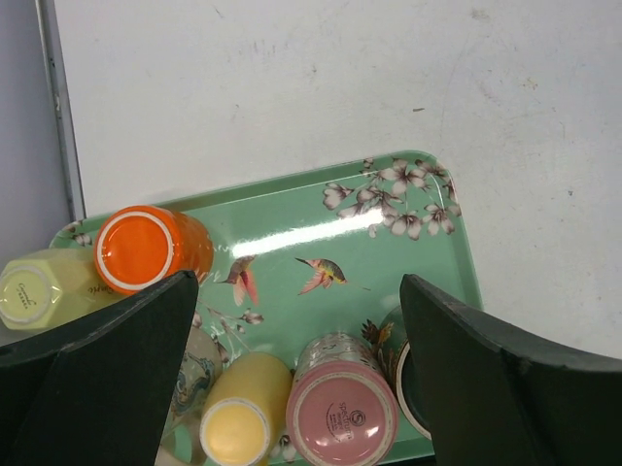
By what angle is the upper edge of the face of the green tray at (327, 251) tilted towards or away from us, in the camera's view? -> 2° away from us
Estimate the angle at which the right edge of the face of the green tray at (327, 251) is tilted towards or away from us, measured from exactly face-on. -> 0°
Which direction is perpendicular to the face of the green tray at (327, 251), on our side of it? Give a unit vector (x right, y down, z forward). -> (-0.05, -0.08, -1.00)
